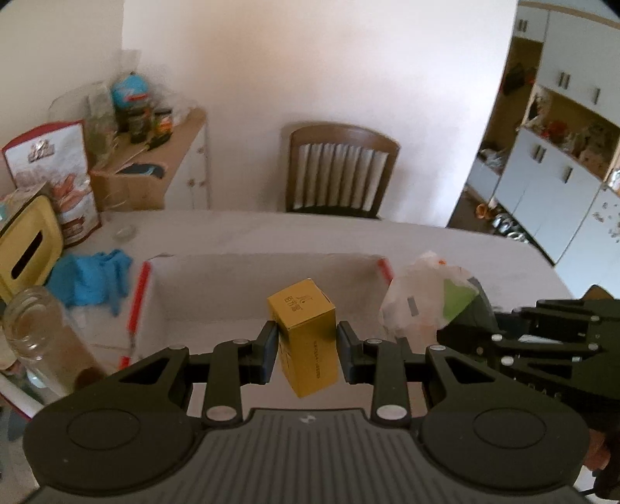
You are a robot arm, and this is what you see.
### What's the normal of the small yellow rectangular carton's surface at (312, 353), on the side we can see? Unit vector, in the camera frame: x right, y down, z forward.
[0.36, 0.44, -0.82]

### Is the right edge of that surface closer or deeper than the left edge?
deeper

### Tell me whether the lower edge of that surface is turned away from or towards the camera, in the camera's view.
away

